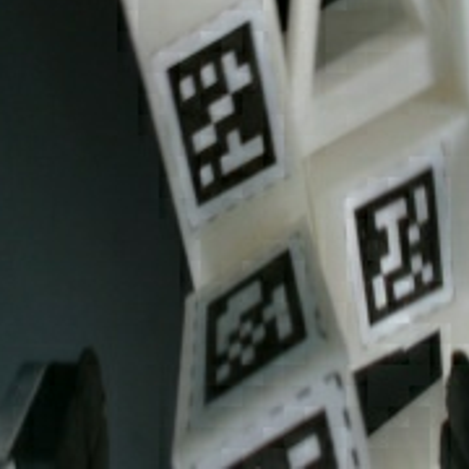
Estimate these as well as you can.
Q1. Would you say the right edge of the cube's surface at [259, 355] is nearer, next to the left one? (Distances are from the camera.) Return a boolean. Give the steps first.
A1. Normal (right, down, forward): (-0.34, -0.85, -0.40)
Result: True

